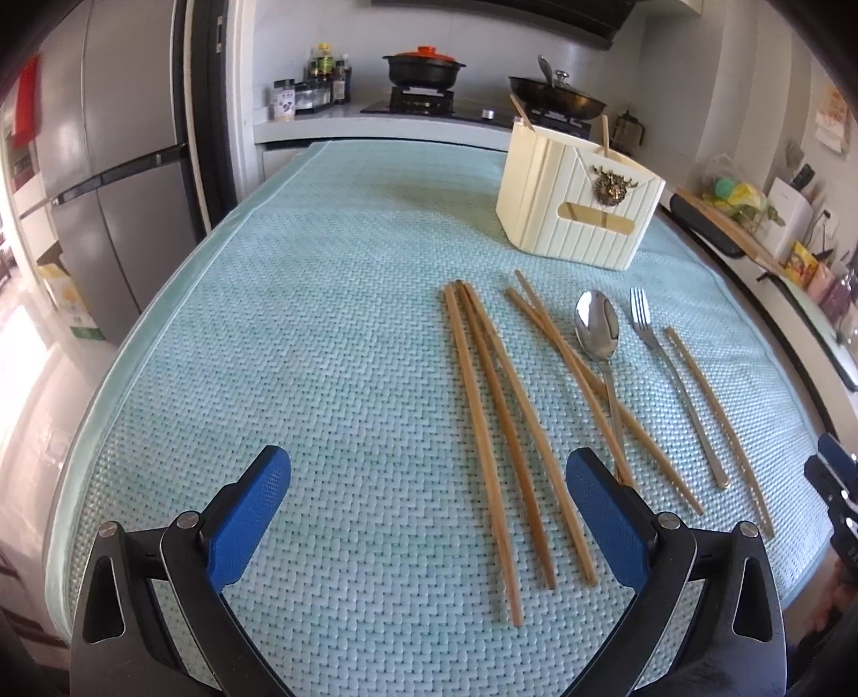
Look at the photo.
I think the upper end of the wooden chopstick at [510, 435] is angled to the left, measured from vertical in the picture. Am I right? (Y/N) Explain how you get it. Ends: upper [458, 281]; lower [552, 589]
Result: Y
